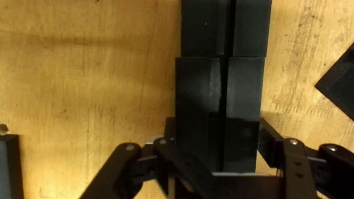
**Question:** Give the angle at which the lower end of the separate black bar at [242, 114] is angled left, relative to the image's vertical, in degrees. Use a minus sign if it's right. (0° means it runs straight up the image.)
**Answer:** 3

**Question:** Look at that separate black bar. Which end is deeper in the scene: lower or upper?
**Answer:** Lower.

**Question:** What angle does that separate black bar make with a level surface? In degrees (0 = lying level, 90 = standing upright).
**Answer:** 1 degree.

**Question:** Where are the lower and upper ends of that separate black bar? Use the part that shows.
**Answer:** [239, 173] and [245, 57]

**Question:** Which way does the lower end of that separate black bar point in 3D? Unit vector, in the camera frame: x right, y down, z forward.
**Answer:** [0.01, 0.98, 0.19]

